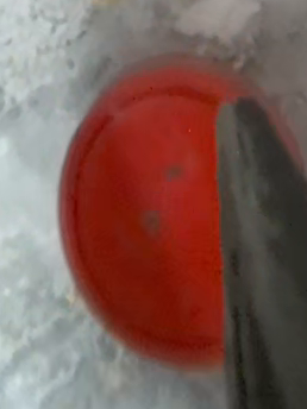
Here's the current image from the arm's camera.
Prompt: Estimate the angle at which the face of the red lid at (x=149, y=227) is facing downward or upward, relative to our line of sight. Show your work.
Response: Normal (right, down, forward): (-0.14, 0.24, -0.96)
Result: 15 degrees down

